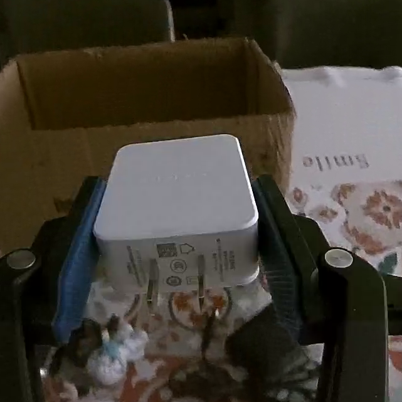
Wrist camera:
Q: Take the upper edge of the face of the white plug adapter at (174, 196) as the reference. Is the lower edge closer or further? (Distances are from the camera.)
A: closer
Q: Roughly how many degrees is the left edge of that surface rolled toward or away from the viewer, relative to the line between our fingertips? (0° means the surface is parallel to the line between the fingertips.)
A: away by 6°
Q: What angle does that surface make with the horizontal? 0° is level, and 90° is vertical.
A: 3°
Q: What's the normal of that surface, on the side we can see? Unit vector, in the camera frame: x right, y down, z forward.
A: (-0.06, -0.75, -0.66)
